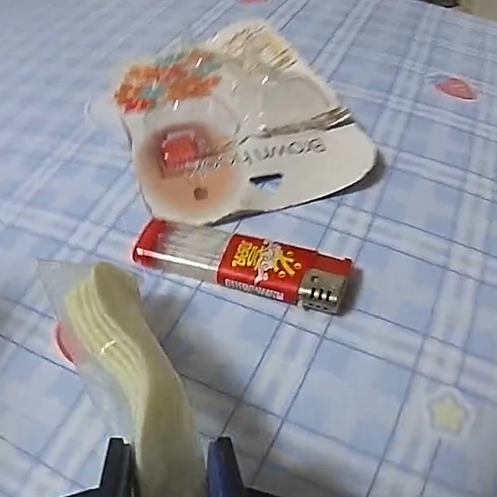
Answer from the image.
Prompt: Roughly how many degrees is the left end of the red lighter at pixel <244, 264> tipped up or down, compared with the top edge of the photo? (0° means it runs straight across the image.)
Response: 13° up

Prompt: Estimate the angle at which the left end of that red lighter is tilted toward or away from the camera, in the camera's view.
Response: 20° away from the camera

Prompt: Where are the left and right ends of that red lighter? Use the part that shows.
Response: <133, 240> and <355, 291>

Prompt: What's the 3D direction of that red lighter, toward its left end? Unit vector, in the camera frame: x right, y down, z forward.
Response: x=-0.92, y=-0.20, z=0.33

